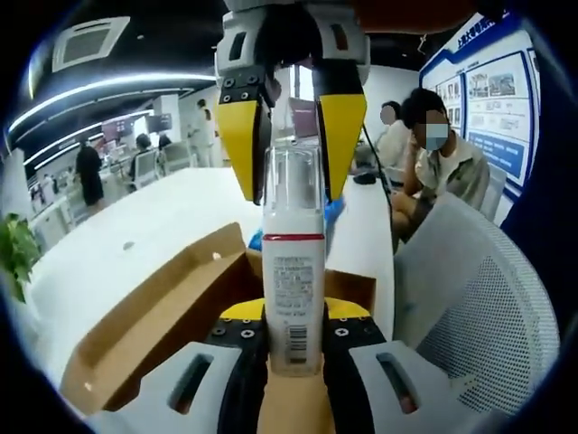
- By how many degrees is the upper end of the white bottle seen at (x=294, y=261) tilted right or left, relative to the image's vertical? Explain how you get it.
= Ends: upper (x=290, y=146); lower (x=298, y=375)
Result: 2 deg left
